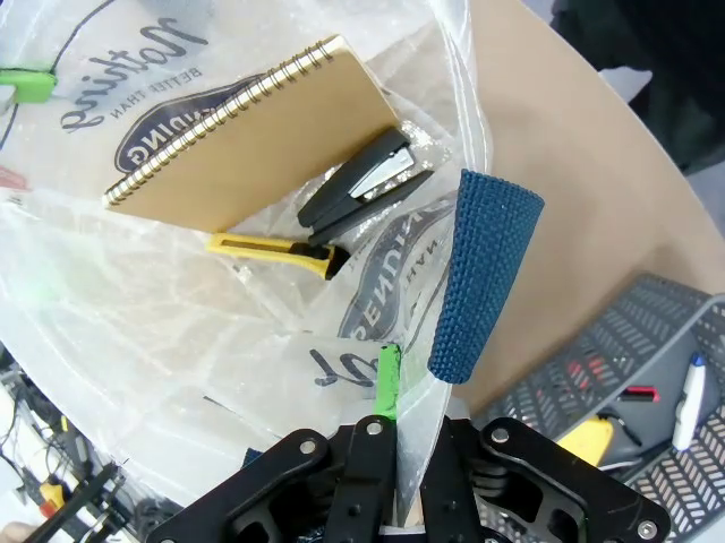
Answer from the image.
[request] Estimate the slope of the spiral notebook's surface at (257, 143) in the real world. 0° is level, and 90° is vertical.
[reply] 74 degrees
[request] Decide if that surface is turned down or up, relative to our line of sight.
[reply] down
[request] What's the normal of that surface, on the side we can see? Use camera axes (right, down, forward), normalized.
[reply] x=0.35, y=0.92, z=-0.17
